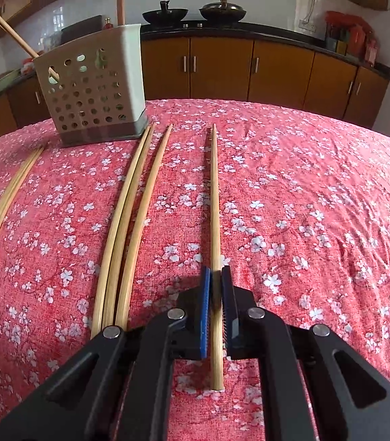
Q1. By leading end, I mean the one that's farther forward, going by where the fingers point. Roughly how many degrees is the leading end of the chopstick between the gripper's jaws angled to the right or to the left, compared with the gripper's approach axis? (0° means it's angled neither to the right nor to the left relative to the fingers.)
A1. 1° left.

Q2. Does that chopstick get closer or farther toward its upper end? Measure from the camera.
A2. Farther.

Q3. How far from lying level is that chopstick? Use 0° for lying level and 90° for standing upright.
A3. 1°.

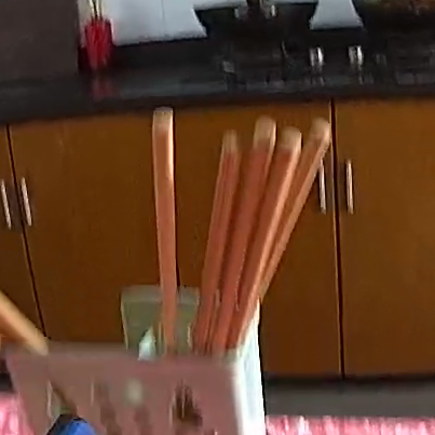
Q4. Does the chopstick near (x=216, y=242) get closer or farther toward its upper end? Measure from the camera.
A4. Closer.

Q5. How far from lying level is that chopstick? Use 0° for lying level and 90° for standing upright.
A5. 64°.

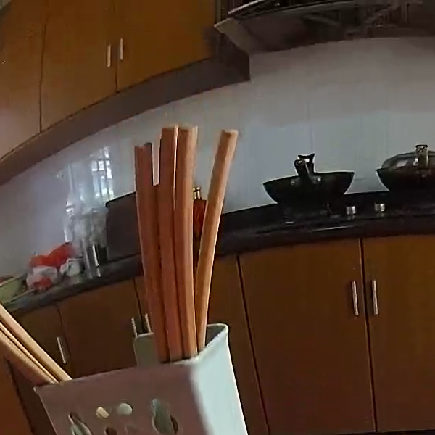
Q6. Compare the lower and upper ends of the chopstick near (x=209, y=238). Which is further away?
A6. Lower.

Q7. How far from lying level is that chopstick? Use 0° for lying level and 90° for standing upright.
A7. 61°.

